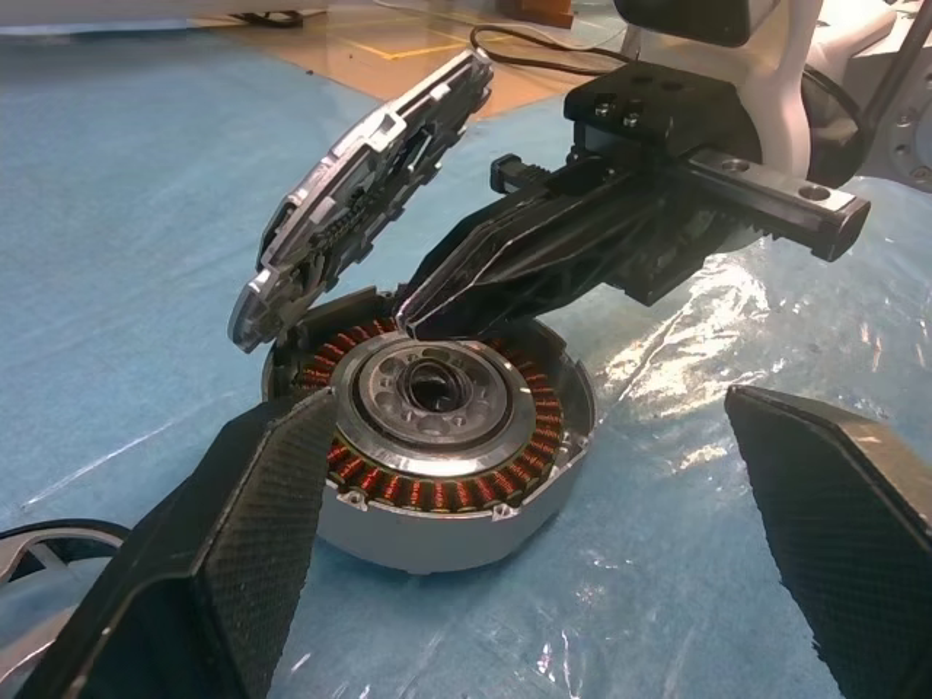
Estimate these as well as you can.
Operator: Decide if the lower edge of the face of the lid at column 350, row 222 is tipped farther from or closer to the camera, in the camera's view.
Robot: farther from the camera
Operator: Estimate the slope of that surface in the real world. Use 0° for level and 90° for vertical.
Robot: 73°
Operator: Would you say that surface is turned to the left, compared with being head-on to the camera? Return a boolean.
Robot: false
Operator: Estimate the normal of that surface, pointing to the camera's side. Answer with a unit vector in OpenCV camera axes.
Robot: [0.79, 0.61, -0.08]
